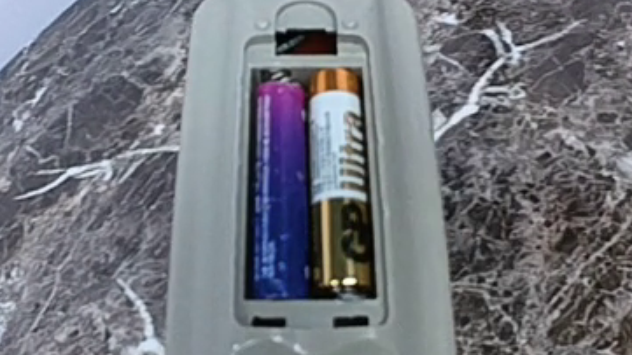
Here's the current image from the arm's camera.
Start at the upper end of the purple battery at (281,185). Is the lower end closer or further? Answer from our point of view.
Closer
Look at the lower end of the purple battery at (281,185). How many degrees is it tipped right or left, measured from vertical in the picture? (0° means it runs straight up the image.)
1° left
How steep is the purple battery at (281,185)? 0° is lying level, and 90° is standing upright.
9°
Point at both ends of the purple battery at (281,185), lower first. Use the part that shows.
(280,298) and (282,72)
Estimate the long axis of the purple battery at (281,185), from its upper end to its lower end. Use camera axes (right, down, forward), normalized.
x=0.01, y=0.90, z=-0.45
